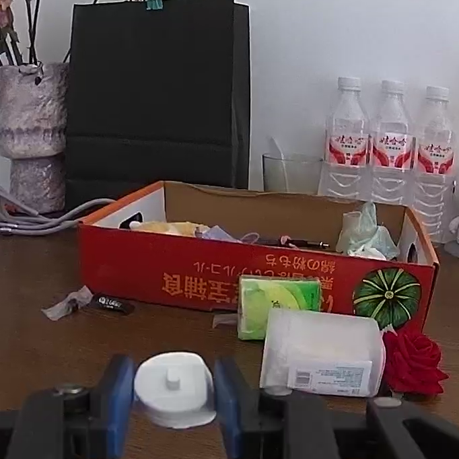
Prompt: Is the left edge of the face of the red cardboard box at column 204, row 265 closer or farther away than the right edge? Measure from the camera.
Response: farther away

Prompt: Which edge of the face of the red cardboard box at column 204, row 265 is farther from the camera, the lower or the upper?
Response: lower

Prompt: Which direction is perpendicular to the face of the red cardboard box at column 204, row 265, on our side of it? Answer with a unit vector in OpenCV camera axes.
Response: x=-0.23, y=0.31, z=-0.92

